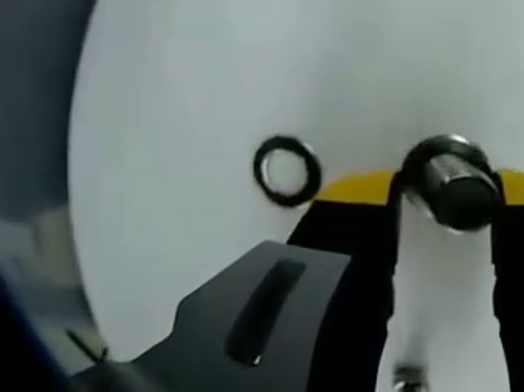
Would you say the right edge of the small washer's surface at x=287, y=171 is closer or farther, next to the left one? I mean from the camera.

closer

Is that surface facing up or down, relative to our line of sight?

down

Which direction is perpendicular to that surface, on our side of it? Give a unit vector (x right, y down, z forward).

(-0.41, 0.22, -0.88)

